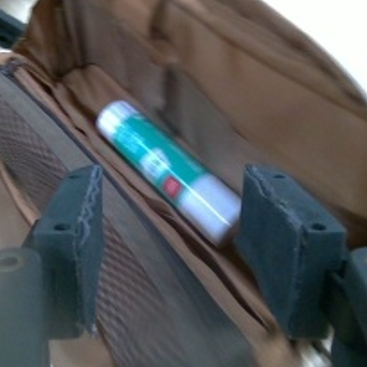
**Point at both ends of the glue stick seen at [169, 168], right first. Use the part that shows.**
[233, 228] and [105, 108]

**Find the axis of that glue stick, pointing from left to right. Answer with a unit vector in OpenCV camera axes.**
(0.66, 0.63, -0.42)

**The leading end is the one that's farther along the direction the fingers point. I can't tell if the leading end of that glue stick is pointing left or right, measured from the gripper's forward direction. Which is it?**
left

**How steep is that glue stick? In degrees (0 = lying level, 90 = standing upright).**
1 deg

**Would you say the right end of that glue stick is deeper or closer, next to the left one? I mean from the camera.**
closer

